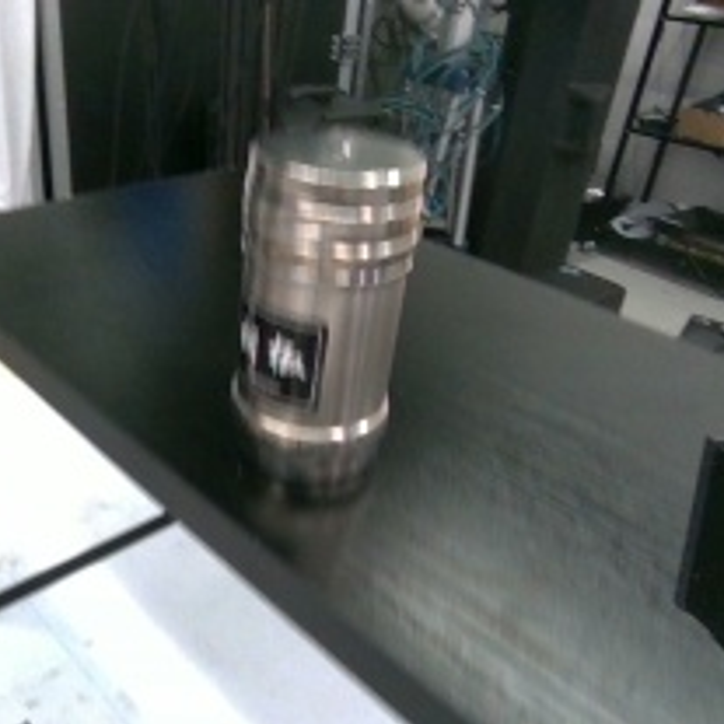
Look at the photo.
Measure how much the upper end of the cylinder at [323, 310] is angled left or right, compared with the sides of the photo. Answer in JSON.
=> {"direction": "right", "degrees": 3}
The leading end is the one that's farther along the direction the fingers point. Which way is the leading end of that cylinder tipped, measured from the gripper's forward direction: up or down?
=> down
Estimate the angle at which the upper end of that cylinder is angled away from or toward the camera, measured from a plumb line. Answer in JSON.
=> {"direction": "none", "degrees": 0}
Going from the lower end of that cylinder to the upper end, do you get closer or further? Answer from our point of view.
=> closer
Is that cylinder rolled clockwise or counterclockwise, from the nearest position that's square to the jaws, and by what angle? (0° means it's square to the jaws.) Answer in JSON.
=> {"direction": "none", "degrees": 0}
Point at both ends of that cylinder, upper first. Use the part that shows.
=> [335, 110] and [312, 498]
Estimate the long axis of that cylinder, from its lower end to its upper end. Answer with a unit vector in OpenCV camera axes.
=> x=0.08, y=-0.88, z=-0.47
